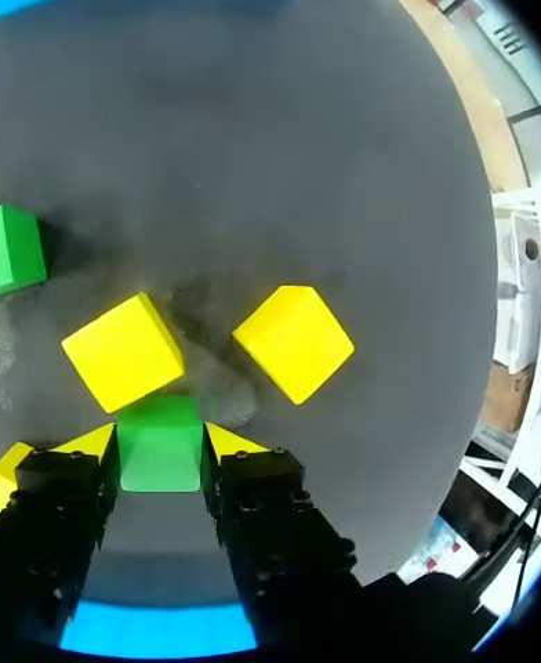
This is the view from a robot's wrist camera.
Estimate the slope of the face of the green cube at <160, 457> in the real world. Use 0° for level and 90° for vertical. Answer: 1 deg
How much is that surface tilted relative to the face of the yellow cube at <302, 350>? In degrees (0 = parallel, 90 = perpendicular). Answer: 7 deg
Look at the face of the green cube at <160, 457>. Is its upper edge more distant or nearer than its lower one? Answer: nearer
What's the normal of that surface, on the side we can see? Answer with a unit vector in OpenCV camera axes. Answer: x=0.29, y=0.15, z=-0.94
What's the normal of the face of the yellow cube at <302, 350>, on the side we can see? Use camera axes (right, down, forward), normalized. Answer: x=0.19, y=0.19, z=-0.96
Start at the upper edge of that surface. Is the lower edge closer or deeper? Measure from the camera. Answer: deeper
